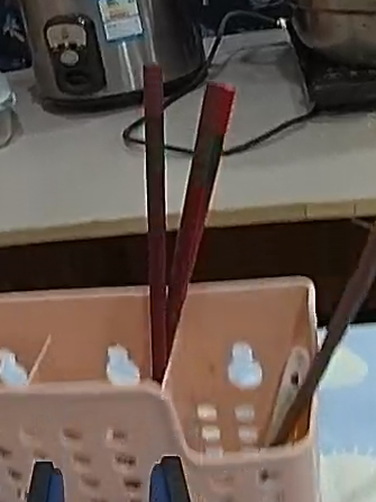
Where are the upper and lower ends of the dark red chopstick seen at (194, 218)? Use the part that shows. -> (221, 83) and (164, 353)
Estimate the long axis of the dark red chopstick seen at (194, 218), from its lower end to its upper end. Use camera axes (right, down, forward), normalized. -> x=0.21, y=-0.95, z=-0.23
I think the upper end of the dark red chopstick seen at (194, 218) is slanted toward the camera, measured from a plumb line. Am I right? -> no
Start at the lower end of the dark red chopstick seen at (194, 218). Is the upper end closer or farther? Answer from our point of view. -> closer
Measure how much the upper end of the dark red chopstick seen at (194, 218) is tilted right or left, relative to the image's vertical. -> right by 12 deg
